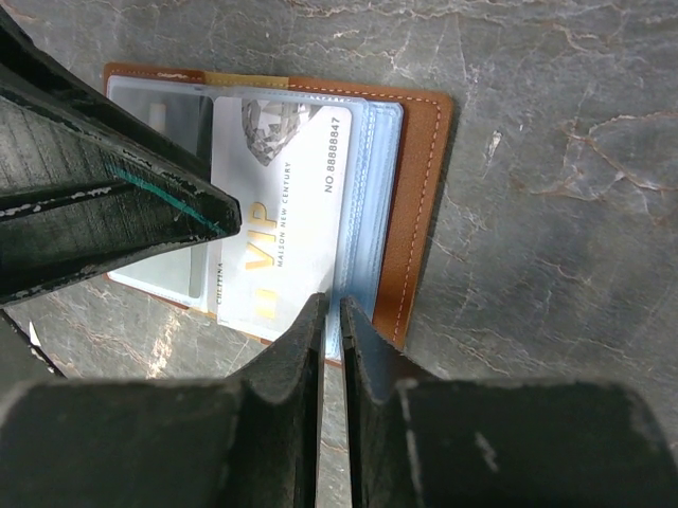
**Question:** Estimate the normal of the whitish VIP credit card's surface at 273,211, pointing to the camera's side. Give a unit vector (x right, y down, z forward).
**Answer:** [-0.39, 0.21, -0.90]

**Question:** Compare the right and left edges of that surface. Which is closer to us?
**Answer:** right

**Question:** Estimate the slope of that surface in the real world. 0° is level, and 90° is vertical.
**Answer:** 3°

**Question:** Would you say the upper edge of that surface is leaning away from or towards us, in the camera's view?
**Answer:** towards

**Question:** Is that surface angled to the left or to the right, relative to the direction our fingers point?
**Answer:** left

